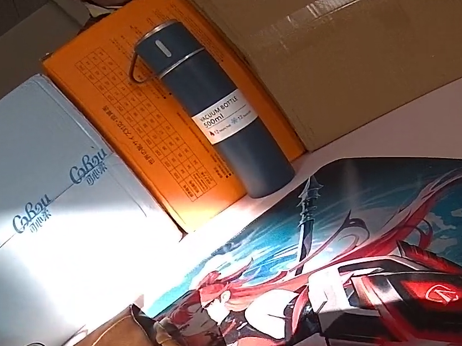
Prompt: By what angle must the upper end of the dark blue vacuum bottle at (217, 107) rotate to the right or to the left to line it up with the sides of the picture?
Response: turn it 37° right

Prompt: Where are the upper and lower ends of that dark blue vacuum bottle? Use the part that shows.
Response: (152, 29) and (274, 191)

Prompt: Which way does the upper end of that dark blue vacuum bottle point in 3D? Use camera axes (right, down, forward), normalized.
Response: (-0.53, -0.82, -0.21)

